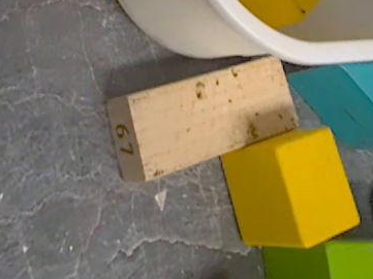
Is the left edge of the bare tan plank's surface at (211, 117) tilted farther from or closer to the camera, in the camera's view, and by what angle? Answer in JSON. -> {"direction": "closer", "degrees": 41}
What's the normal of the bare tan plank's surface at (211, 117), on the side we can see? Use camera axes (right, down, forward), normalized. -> [0.63, -0.10, -0.77]
